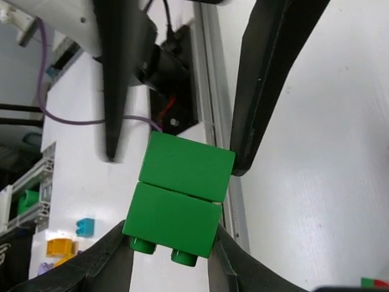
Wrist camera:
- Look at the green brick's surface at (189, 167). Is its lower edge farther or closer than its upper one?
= Closer.
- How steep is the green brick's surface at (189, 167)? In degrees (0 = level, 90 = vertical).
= 47°.
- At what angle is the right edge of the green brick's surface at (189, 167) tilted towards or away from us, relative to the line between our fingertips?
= Away from us by 2°.
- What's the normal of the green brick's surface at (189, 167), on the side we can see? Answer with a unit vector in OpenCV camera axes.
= (0.06, -0.29, -0.95)
